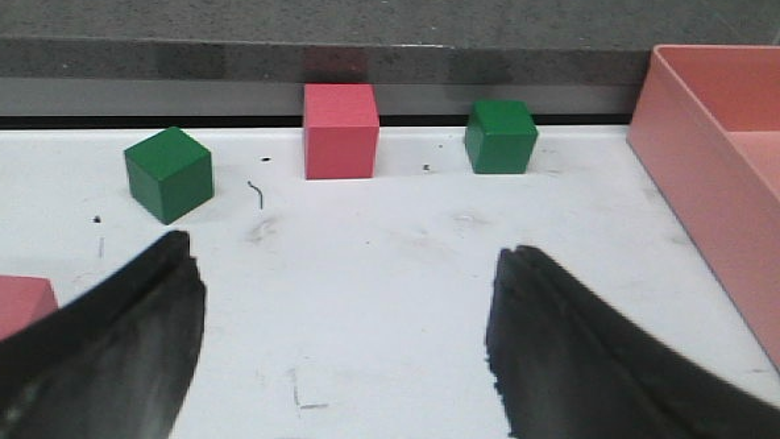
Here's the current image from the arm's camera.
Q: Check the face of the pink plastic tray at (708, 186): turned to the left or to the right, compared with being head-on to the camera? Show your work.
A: Normal (right, down, forward): (-0.99, 0.06, -0.15)
Result: Left.
